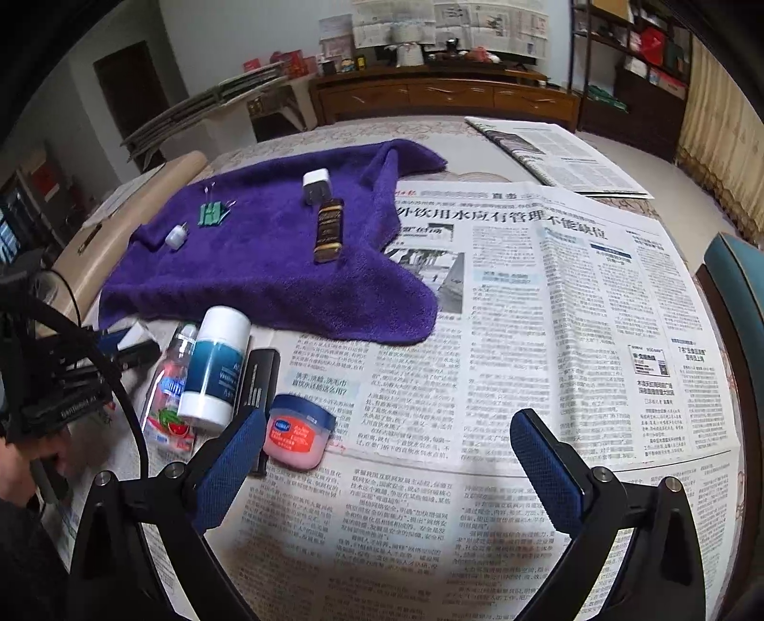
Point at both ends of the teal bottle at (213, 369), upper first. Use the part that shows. (230, 308) and (200, 432)
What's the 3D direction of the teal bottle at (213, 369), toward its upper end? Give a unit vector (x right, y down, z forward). [-0.01, -0.81, 0.59]
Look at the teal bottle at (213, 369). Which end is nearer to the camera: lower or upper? lower
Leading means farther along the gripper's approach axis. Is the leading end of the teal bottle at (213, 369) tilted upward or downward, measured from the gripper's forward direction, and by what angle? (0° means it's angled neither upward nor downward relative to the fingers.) 42° up
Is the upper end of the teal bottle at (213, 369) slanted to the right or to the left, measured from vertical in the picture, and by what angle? 14° right
